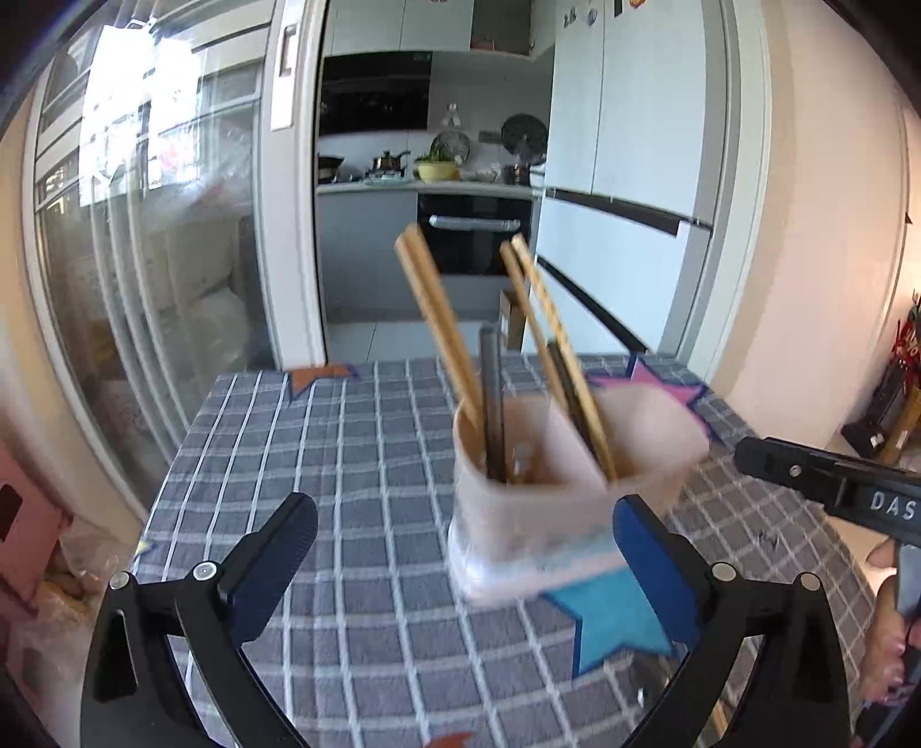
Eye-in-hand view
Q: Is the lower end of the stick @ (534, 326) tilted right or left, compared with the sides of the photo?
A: right
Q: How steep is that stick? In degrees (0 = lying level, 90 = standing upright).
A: 53 deg
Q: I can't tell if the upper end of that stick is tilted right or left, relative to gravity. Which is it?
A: left
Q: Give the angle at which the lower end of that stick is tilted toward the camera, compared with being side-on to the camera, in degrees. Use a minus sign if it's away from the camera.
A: 3
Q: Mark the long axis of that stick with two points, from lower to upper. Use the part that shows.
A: (563, 412) and (502, 242)
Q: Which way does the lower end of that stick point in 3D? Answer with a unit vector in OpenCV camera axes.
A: x=0.33, y=0.94, z=0.01
